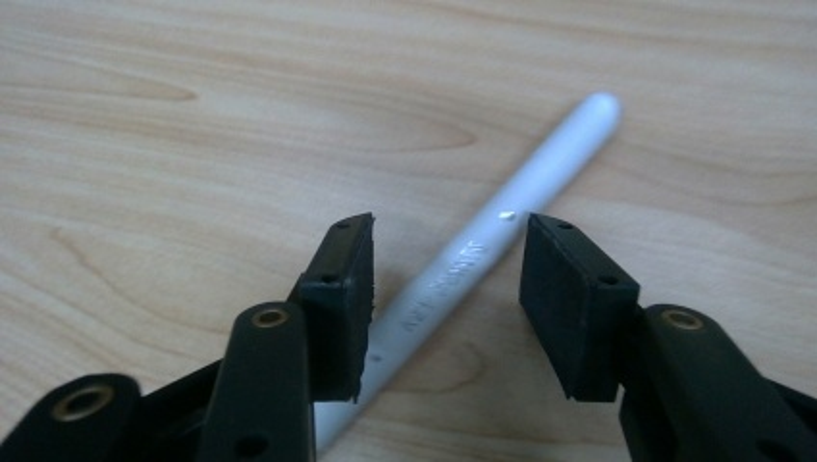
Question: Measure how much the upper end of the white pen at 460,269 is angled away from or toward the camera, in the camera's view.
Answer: 11 degrees away from the camera

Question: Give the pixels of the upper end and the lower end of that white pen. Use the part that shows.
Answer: 609,93 and 313,443

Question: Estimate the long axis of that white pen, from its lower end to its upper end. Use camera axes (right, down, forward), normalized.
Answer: (0.66, -0.74, 0.14)

